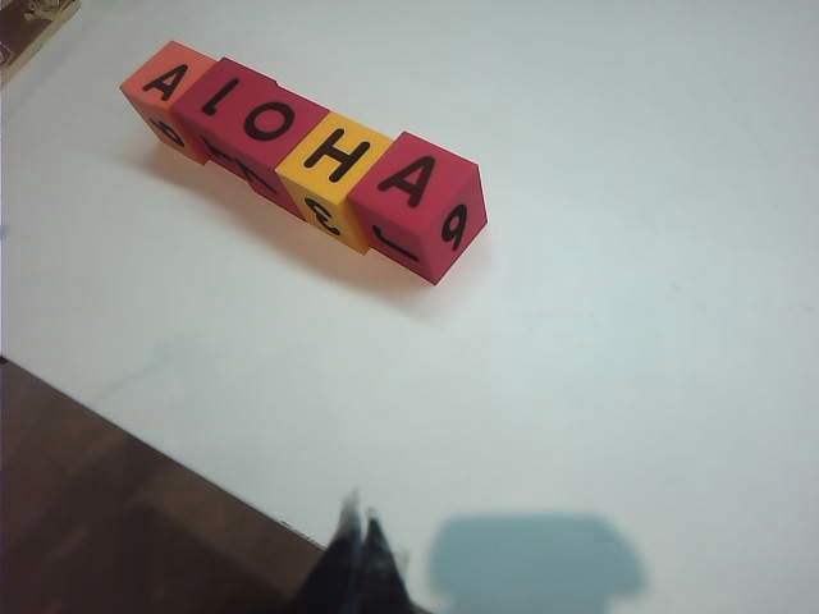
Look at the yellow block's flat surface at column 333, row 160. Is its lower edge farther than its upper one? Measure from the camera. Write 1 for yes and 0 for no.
0
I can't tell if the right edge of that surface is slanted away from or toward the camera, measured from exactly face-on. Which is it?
toward the camera
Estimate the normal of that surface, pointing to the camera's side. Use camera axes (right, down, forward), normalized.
(-0.21, -0.45, -0.87)
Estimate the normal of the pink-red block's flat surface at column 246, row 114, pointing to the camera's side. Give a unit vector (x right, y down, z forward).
(-0.22, -0.45, -0.86)
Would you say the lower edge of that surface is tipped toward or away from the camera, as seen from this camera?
toward the camera
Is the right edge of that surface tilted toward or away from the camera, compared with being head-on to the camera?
toward the camera
